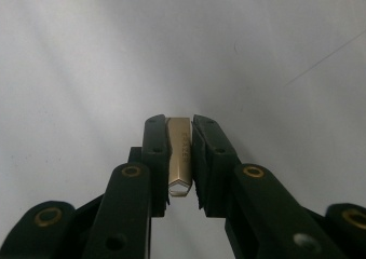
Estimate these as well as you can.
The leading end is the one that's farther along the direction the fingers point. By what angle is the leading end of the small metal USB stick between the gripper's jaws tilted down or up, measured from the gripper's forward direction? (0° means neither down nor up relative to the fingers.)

up by 43 degrees

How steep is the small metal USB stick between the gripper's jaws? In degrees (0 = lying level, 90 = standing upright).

20 degrees

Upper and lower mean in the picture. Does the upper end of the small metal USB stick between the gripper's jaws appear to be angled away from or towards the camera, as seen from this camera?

away

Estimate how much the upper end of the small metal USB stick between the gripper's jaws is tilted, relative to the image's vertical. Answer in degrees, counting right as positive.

0

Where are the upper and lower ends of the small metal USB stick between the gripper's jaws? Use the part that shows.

column 180, row 118 and column 180, row 197

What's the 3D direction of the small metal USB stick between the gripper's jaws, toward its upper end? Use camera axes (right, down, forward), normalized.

[-0.01, -0.88, 0.48]

